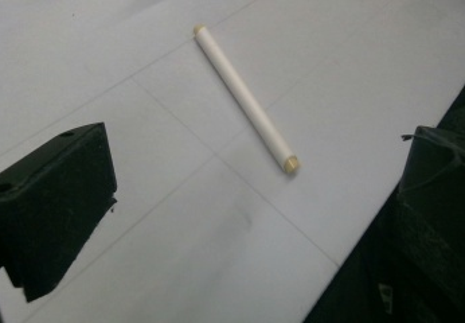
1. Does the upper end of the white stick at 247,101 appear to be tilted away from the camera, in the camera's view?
Yes
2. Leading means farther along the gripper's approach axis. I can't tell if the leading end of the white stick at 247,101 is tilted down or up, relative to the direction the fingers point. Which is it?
Up
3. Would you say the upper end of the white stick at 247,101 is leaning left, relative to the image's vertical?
Yes
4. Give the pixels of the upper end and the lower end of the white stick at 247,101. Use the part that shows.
196,26 and 294,170
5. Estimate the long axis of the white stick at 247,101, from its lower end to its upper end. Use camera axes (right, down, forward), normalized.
x=-0.48, y=-0.80, z=0.37
